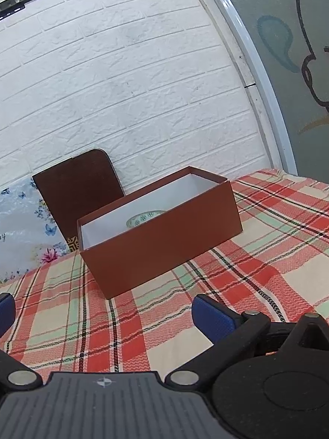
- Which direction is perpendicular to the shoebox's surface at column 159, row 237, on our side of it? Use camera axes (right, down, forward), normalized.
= [0.30, 0.31, -0.90]
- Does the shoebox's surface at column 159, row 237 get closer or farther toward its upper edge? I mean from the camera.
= Closer.
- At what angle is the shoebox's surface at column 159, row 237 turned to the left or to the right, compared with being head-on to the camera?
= 18 degrees to the right.
